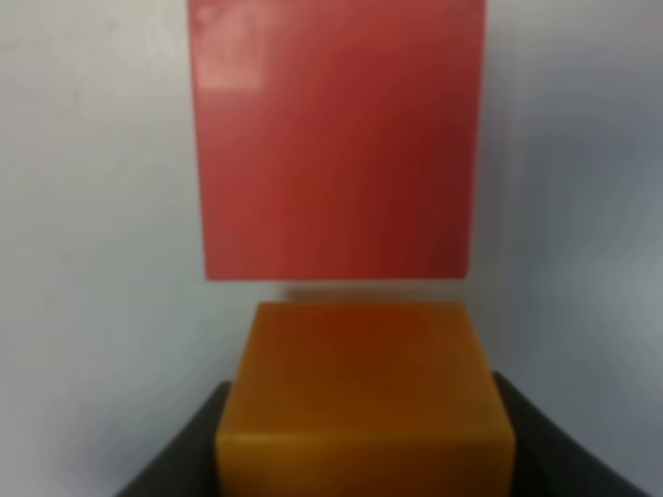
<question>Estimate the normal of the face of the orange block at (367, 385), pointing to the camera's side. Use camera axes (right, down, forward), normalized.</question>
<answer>(0.00, -0.89, -0.45)</answer>
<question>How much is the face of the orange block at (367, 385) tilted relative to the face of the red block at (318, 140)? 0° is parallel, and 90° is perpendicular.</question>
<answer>79°</answer>
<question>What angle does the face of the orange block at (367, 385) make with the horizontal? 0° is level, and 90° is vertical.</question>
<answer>79°</answer>
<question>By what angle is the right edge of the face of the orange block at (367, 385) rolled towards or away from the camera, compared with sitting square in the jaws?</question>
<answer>1° towards</answer>
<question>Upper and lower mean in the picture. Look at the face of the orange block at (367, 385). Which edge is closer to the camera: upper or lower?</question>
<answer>Lower</answer>
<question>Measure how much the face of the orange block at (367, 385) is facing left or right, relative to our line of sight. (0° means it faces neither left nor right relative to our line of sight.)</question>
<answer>3° right</answer>
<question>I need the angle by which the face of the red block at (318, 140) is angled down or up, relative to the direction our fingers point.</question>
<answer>6° up</answer>
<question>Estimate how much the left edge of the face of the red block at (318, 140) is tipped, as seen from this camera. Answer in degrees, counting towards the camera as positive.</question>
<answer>0</answer>
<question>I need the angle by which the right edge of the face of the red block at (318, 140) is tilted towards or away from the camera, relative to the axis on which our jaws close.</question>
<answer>1° towards</answer>
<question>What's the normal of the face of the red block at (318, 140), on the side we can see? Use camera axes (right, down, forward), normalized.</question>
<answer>(0.01, 0.28, -0.96)</answer>
